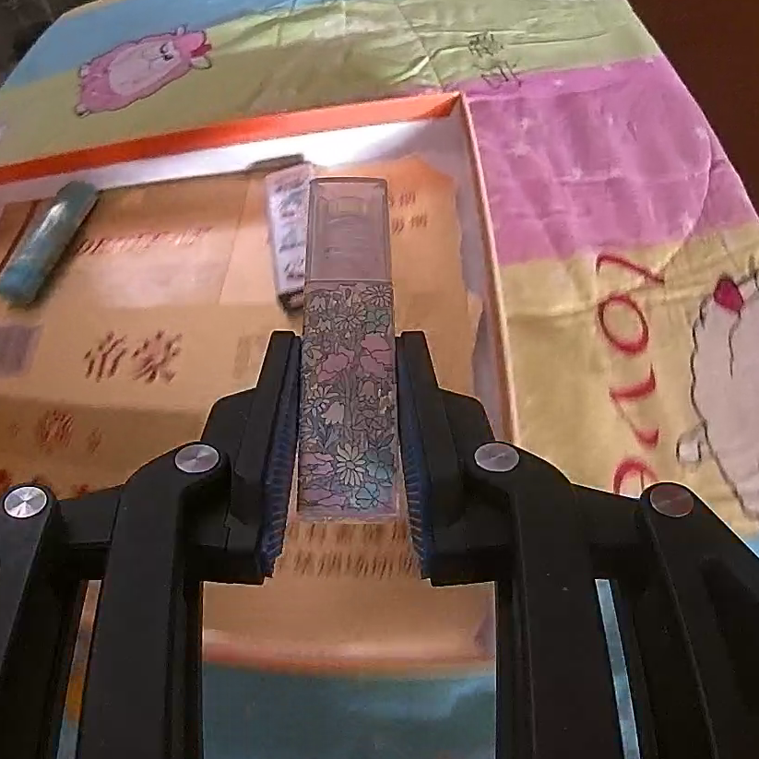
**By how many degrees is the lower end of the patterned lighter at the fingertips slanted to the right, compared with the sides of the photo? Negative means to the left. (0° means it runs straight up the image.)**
0

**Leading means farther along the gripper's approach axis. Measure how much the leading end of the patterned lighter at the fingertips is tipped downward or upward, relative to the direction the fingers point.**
upward by 38°

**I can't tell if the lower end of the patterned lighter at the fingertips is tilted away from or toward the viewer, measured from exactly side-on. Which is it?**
toward the viewer

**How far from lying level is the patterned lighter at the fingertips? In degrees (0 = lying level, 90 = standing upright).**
5°

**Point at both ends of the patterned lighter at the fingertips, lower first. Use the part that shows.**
(x=347, y=519) and (x=349, y=178)

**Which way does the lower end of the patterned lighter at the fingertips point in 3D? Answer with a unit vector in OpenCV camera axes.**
x=0.02, y=0.94, z=-0.34

